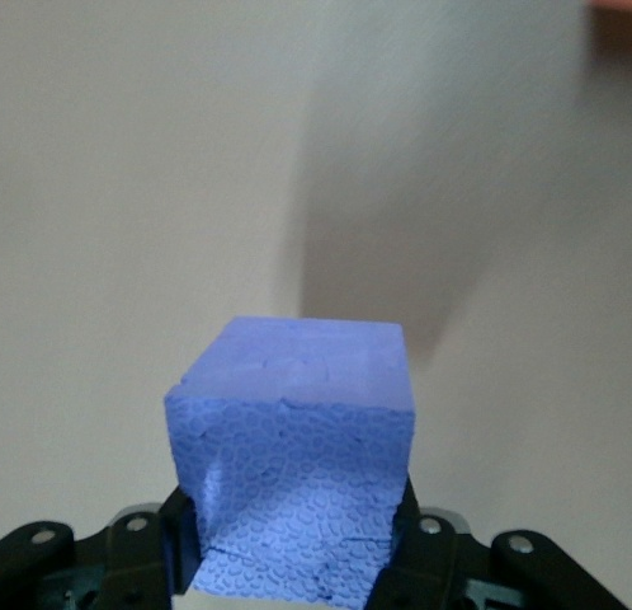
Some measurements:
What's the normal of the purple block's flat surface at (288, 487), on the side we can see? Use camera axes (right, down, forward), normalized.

(-0.12, 0.26, -0.96)

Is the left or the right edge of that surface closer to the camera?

right

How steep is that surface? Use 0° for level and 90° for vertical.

4 degrees

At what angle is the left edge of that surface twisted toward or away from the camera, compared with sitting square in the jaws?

5 degrees away

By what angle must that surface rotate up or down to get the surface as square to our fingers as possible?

turn it 11 degrees up

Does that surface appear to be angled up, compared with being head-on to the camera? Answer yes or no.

no

